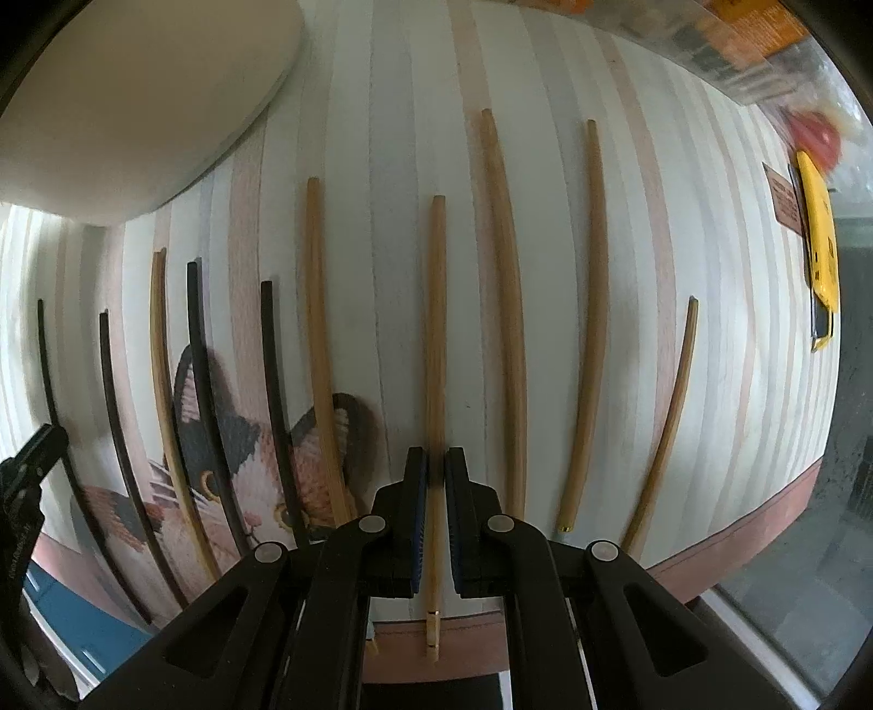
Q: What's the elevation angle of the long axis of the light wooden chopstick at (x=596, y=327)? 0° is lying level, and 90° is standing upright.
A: 1 degree
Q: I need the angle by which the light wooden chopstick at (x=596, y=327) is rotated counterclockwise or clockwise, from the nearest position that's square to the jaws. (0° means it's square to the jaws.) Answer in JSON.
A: {"direction": "CW", "degrees": 3}
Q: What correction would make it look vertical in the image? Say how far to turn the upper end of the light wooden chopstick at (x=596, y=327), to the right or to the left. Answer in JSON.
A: {"turn": "left", "degrees": 4}
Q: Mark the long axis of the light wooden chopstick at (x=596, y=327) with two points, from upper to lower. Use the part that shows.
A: (x=589, y=120) and (x=562, y=532)
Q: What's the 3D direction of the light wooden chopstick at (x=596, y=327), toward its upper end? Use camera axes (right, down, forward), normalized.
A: x=0.06, y=-0.99, z=-0.08
